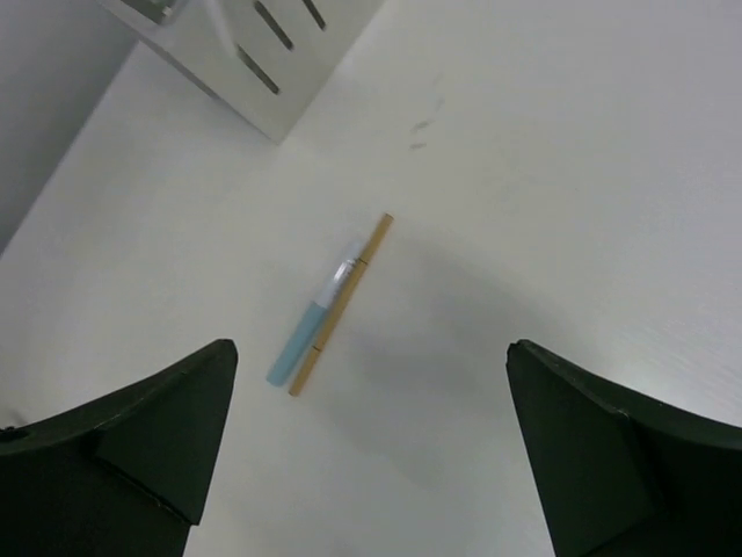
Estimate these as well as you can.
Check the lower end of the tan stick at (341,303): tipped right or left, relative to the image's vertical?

left

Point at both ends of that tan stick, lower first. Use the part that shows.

(292,395) and (388,214)

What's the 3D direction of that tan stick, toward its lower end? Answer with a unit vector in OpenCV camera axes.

x=-0.47, y=0.88, z=-0.02

